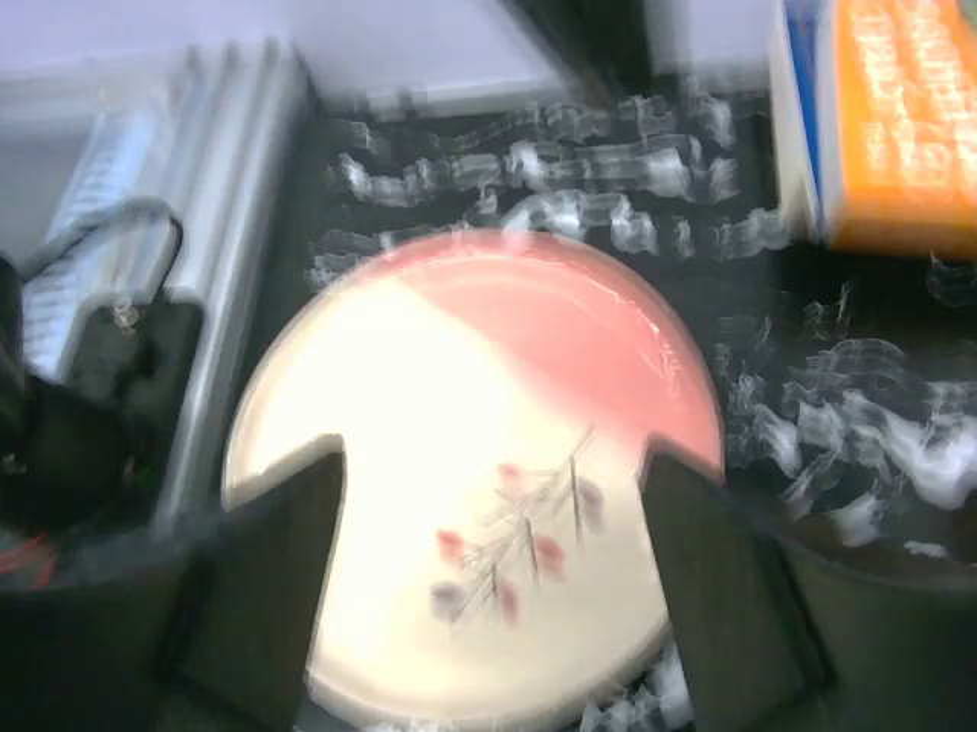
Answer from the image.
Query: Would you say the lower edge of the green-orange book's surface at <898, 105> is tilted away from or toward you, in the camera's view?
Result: toward
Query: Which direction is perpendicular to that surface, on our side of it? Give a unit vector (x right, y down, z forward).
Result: x=-0.12, y=-0.44, z=-0.89
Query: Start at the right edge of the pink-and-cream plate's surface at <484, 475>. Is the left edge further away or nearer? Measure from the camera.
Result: further away
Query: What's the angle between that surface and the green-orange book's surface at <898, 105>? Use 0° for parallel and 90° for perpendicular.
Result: 1 degree
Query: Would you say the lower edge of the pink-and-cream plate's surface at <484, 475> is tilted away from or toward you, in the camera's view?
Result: toward
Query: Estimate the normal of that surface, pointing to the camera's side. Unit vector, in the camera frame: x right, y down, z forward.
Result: x=-0.14, y=-0.43, z=-0.89
